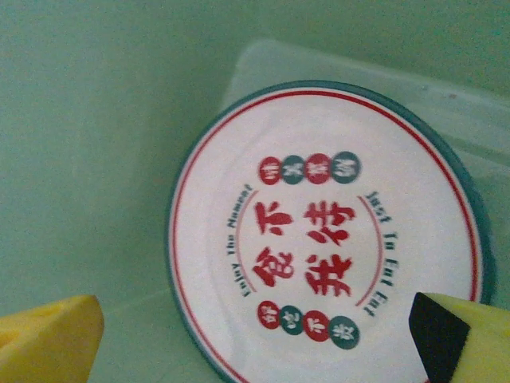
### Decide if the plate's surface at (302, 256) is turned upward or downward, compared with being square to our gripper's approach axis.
Upward.

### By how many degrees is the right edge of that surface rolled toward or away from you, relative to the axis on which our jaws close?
Toward me by 31 deg.

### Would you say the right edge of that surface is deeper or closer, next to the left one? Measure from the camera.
Closer.

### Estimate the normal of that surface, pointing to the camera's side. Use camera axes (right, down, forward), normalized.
x=-0.52, y=-0.02, z=-0.85

